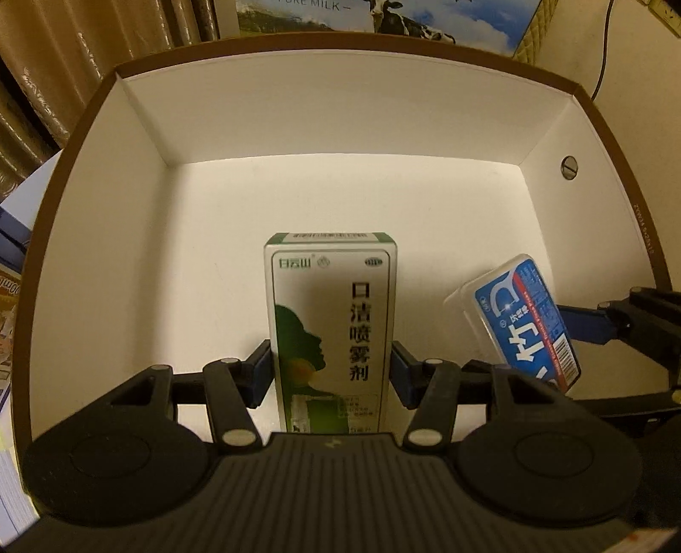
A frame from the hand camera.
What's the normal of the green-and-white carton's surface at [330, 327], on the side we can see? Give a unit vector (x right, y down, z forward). x=0.03, y=0.18, z=-0.98
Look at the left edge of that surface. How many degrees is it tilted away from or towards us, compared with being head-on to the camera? 0 degrees
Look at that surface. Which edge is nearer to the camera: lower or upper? the upper edge
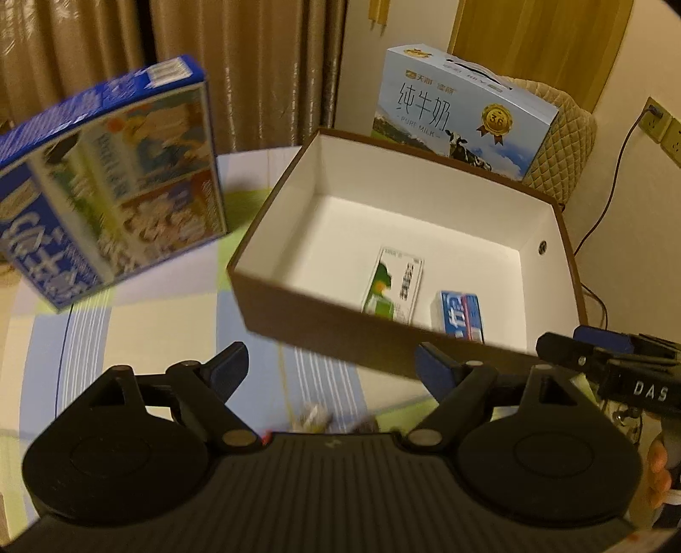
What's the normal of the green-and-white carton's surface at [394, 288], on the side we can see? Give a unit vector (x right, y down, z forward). x=0.11, y=-0.56, z=-0.82
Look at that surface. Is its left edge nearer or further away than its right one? nearer
